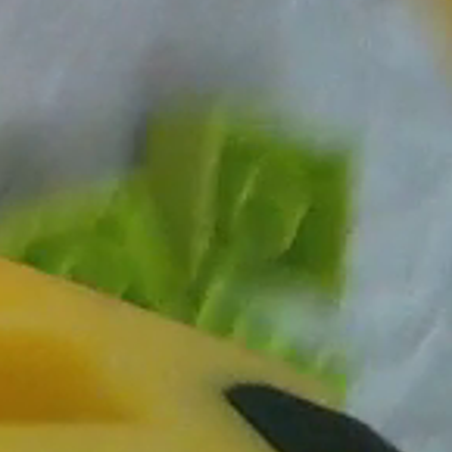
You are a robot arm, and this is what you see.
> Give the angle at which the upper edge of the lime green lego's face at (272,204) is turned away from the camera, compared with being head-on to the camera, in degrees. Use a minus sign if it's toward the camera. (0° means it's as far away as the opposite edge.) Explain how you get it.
Normal (right, down, forward): (0.47, -0.01, -0.88)
Result: 2
